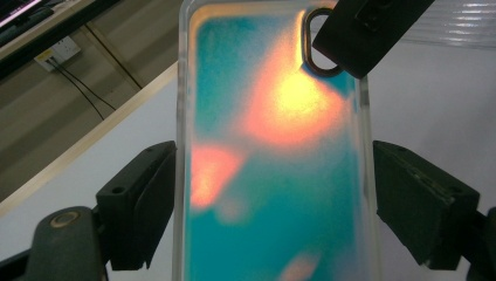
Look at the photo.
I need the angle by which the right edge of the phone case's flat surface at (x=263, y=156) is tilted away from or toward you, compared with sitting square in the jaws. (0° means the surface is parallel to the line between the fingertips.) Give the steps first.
Normal (right, down, forward): [0.01, -0.15, -0.99]
Line between the fingertips: [1.00, 0.00, 0.00]
Result: 0°.
